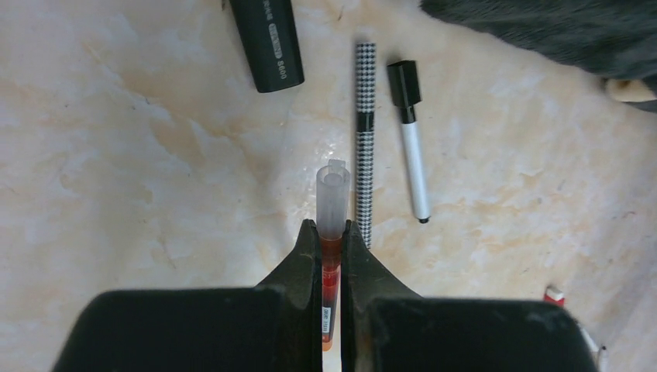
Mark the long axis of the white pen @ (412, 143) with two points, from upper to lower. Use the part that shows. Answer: (401, 61) and (423, 223)
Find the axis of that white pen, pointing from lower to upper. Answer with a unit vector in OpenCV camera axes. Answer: [-0.24, -0.86, -0.45]
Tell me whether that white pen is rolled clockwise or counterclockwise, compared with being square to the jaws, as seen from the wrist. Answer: Counterclockwise
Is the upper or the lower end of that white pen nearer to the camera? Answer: The upper end
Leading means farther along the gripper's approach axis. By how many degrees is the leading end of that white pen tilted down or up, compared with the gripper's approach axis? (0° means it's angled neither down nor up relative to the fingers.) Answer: Up by 68 degrees
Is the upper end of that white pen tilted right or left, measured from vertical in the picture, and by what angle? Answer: Left by 8 degrees
